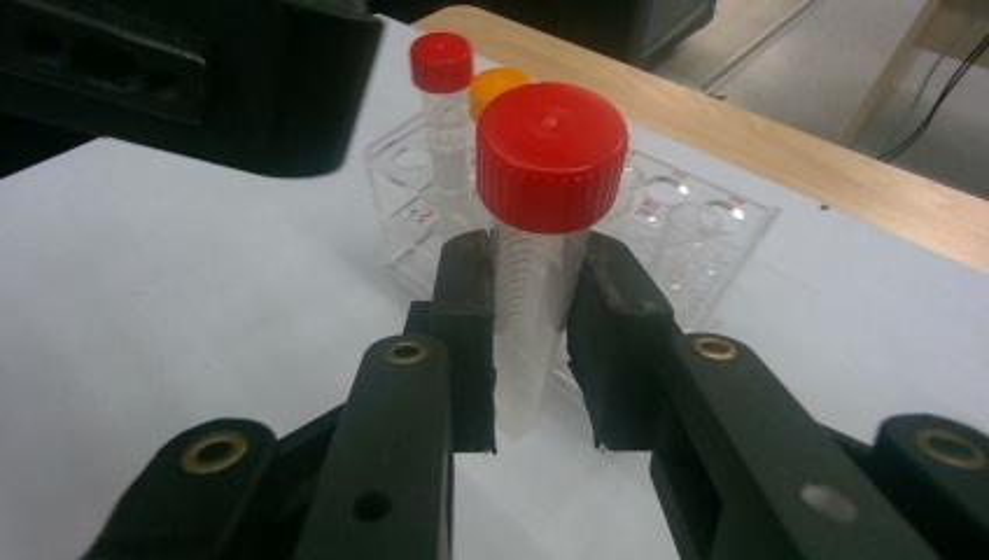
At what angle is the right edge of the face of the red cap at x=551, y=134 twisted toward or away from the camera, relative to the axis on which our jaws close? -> toward by 1°
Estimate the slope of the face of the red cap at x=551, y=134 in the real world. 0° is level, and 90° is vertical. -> 4°
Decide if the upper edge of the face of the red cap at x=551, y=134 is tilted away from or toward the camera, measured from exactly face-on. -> away
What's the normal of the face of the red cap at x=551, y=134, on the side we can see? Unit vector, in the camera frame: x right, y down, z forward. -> [-0.02, -0.56, -0.83]
